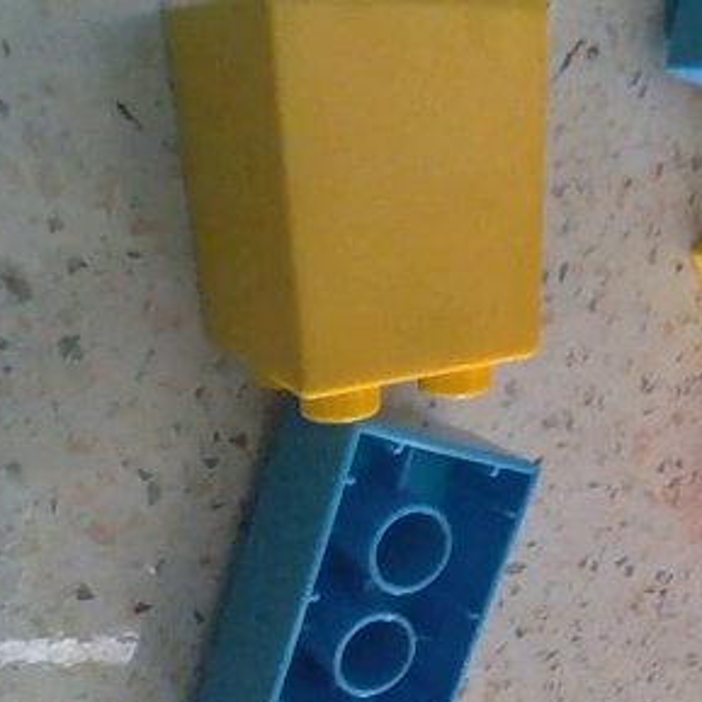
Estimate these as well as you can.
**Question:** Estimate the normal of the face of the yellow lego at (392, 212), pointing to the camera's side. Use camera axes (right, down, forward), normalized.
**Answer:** (0.43, 0.19, -0.88)

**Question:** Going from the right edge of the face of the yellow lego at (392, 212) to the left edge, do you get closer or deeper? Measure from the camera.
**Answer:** Closer

